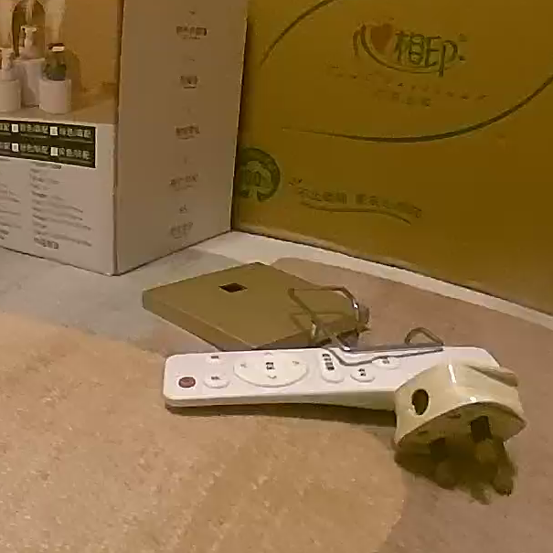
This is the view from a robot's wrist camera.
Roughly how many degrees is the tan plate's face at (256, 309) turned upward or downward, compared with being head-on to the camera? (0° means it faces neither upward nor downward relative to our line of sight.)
Up by 67°
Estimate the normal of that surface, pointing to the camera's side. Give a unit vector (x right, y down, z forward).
(0.07, -0.93, -0.35)
